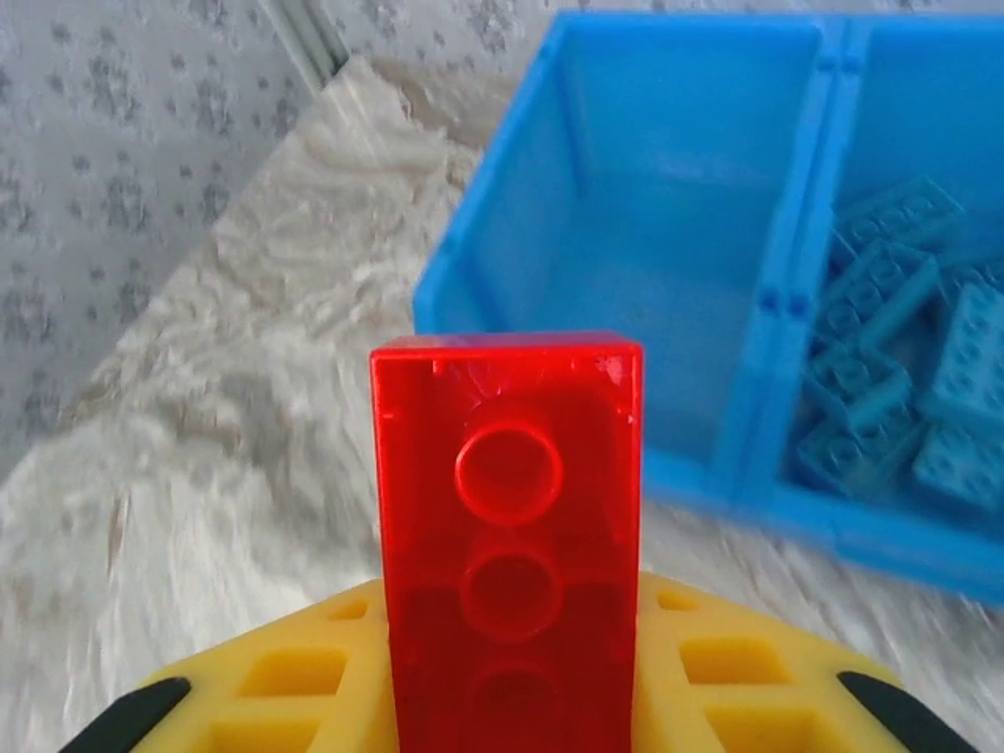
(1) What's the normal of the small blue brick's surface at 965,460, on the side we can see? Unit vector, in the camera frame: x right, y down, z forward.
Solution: x=-0.25, y=-0.40, z=-0.88
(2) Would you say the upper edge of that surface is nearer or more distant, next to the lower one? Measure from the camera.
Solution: more distant
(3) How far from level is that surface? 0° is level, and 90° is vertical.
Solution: 3°
